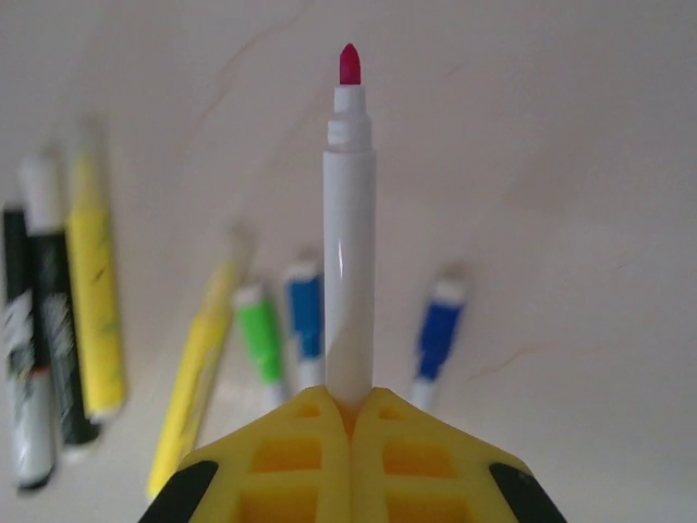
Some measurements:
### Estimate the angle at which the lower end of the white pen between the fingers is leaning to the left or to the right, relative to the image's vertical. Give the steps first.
Ends: lower <347, 404>; upper <349, 45>
Result: 0°

